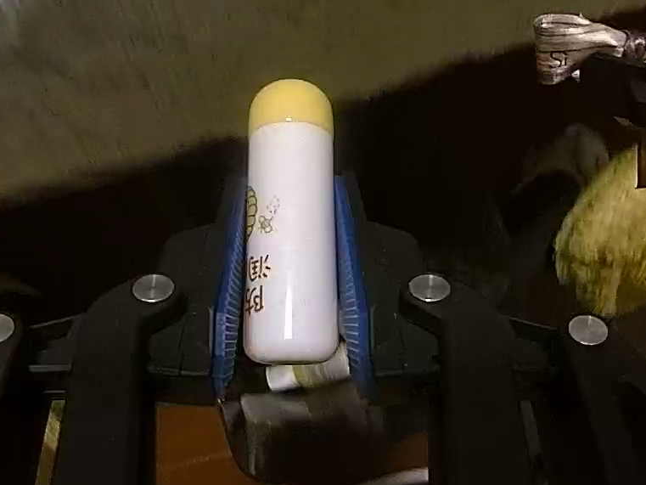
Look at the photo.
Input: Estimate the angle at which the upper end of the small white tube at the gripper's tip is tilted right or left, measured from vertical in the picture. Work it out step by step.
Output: Ends: upper (x=296, y=80); lower (x=282, y=365)
Result: 3 deg right.
